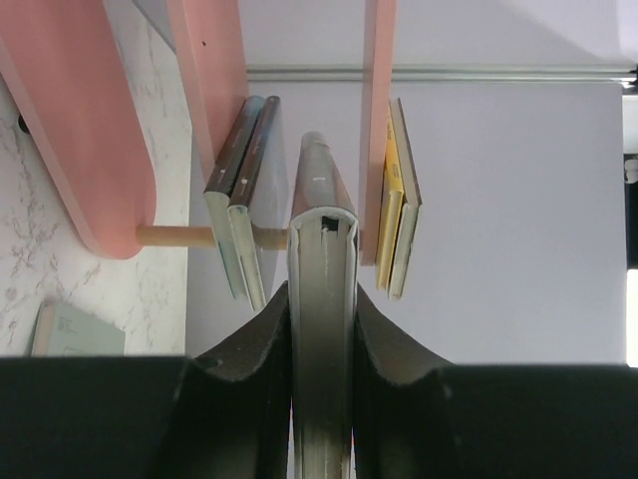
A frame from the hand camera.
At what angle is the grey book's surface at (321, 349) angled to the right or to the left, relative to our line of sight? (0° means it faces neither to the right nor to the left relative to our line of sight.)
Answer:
1 deg right
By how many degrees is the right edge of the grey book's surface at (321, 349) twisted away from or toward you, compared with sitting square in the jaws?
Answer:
1 deg away
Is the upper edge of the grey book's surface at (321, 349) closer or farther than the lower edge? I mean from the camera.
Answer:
closer
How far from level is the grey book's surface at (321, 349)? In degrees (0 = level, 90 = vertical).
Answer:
86 deg
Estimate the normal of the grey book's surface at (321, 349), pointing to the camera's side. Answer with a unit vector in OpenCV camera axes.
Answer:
x=0.01, y=0.21, z=-0.98
